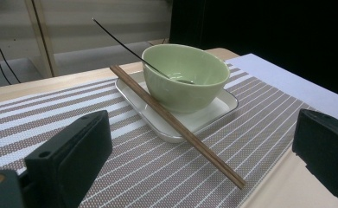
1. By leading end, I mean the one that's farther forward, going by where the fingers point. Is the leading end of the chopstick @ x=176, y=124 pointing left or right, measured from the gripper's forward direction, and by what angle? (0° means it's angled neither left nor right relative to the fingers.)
Left by 47 deg.
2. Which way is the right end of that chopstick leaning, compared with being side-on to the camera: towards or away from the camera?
Towards.
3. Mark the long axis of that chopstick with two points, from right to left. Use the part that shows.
x=244, y=186 and x=111, y=65
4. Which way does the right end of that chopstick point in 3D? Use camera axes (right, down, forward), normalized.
x=0.64, y=0.54, z=-0.54
